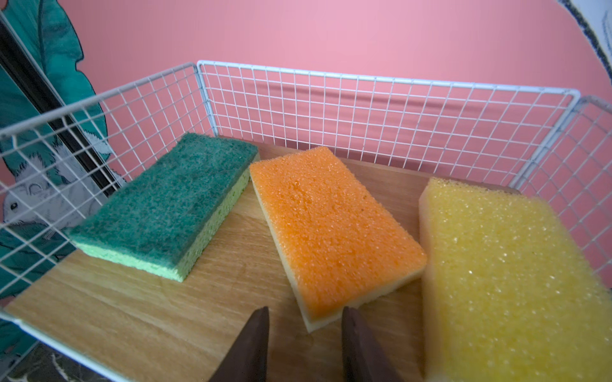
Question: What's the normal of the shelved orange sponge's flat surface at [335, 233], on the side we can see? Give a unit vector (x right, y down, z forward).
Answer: (0.02, -0.74, -0.67)

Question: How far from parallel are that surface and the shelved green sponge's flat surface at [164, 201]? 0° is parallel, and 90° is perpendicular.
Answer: 0 deg

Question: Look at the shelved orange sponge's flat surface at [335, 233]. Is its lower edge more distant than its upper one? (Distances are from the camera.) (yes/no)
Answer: No

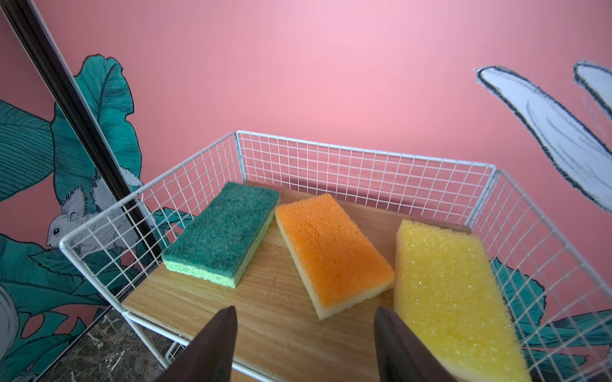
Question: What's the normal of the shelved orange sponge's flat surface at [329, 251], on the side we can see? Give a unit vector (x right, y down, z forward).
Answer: (0.01, -0.82, -0.57)

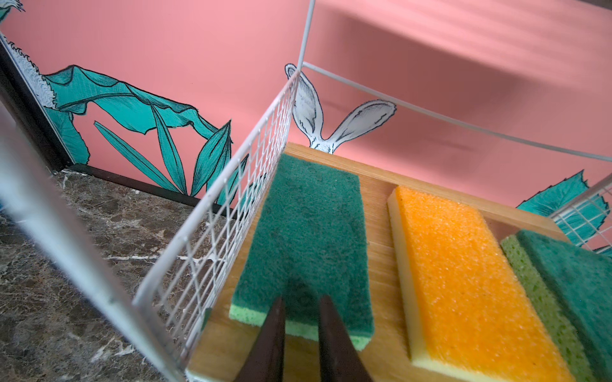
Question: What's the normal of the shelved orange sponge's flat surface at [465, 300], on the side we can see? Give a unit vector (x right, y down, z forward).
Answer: (0.18, -0.70, -0.69)

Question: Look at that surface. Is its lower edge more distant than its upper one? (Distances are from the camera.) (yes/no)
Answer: No

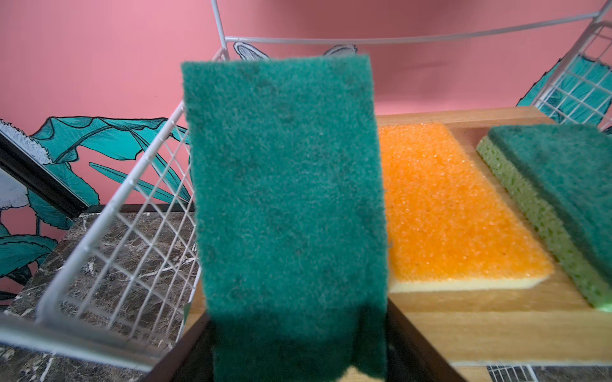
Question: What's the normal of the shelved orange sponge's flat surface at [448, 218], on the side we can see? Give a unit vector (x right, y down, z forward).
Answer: (-0.08, -0.65, -0.76)

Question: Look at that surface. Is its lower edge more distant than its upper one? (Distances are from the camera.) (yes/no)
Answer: No

